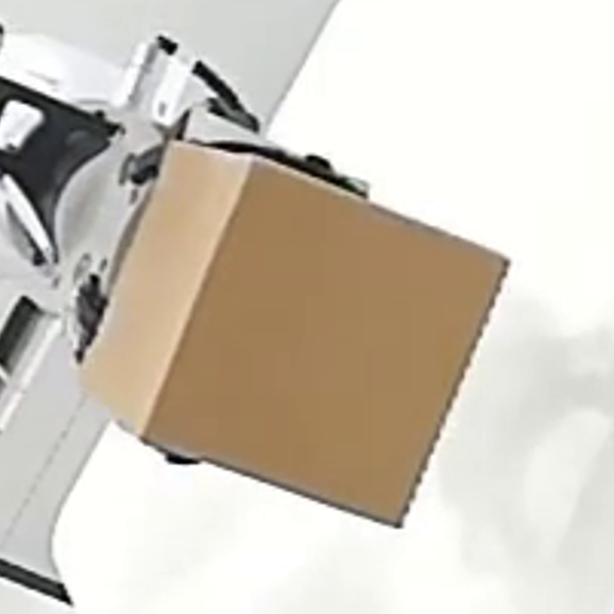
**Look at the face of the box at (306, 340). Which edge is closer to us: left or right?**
The left edge

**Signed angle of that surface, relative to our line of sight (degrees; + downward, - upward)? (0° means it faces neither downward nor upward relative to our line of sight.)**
14

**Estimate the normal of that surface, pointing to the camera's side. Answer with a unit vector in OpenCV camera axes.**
(0.38, 0.21, -0.90)

